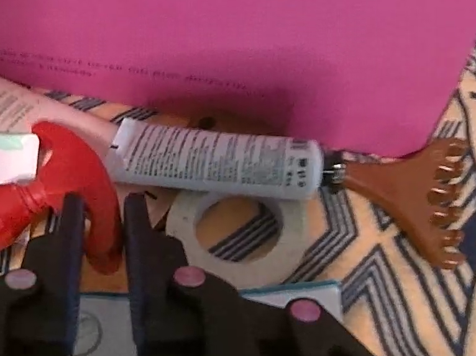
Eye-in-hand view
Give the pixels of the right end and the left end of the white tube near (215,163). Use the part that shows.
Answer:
(322,174) and (108,149)
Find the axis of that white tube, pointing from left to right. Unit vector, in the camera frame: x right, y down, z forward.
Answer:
(0.97, 0.13, -0.19)
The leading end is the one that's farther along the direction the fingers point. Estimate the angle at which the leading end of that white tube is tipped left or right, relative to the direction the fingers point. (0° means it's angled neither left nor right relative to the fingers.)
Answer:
left by 57 degrees
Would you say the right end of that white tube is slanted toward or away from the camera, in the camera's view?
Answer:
toward
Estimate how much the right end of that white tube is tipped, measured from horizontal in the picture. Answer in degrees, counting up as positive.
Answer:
-7
